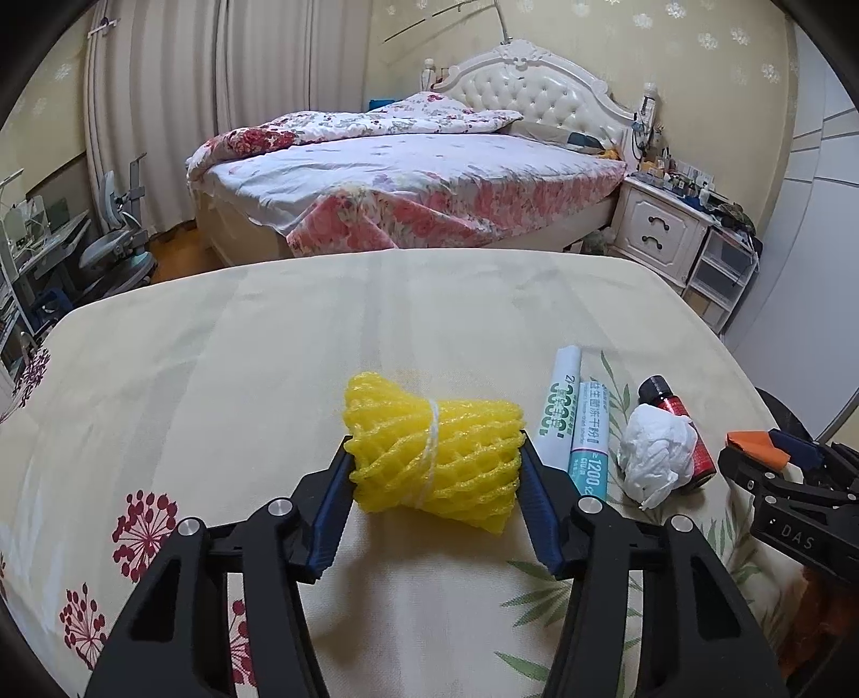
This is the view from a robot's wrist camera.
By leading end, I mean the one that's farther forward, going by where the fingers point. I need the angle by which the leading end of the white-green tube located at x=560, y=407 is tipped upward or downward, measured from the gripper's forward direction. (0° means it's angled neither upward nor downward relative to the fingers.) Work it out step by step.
Ends: upper x=569, y=345; lower x=548, y=468
Axis, lower to upper (right, down, forward): x=0.35, y=-0.73, z=0.58
Fingers: x=0.00, y=-0.23, z=0.97
Result: upward by 38 degrees
